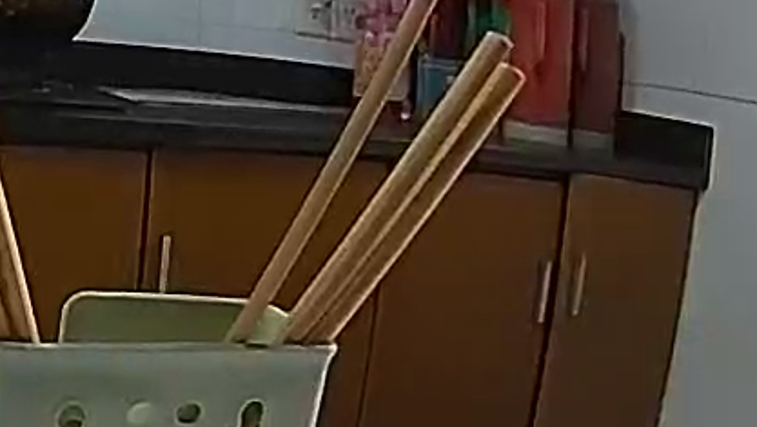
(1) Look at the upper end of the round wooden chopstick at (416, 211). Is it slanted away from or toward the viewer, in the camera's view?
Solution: toward the viewer
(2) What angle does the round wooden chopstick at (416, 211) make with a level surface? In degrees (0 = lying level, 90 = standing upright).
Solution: 60°
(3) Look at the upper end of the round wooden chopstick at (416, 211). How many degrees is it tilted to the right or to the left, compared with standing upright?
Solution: to the right by 29°
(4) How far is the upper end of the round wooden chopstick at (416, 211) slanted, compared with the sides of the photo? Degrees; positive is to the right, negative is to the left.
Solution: 36
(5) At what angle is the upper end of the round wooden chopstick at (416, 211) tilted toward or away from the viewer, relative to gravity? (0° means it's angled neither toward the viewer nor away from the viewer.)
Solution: toward the viewer by 5°
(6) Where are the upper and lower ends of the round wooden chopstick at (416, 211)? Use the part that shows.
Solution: (516, 68) and (308, 351)
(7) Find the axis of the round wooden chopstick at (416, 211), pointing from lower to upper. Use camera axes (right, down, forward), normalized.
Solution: [0.61, -0.77, -0.19]
